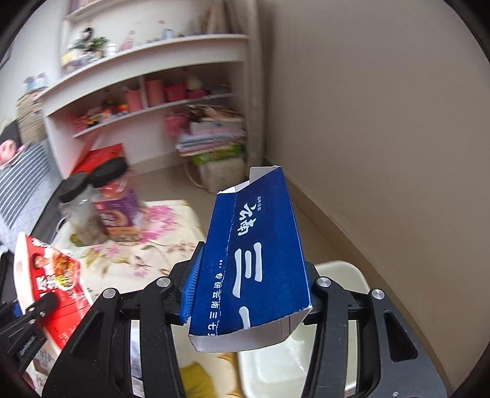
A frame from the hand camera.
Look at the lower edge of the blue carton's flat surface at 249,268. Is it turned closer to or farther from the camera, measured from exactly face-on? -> closer
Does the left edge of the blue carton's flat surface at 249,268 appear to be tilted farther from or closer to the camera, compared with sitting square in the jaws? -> farther
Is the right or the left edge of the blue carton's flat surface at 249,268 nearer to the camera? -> right
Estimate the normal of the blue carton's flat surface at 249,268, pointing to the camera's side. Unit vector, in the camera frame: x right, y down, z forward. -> x=-0.40, y=-0.76, z=-0.52
